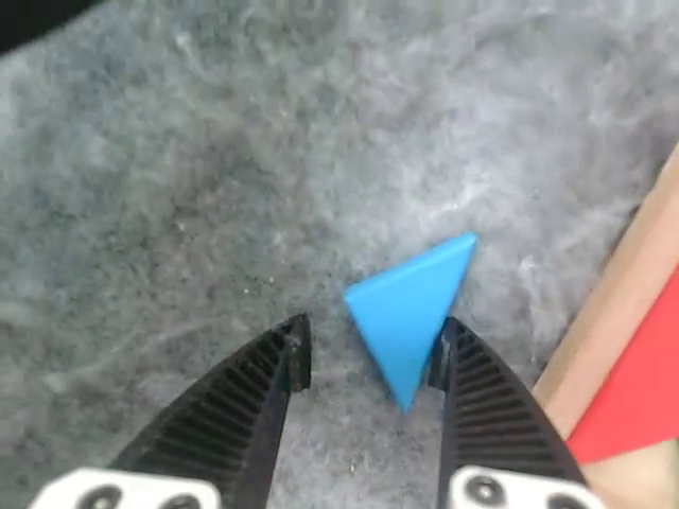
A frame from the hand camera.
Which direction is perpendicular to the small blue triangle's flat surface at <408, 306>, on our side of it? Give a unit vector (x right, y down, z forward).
x=-0.05, y=0.16, z=-0.99

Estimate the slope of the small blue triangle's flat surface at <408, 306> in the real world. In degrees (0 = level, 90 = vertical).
2 deg

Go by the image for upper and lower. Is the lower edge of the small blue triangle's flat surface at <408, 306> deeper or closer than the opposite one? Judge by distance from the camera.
deeper

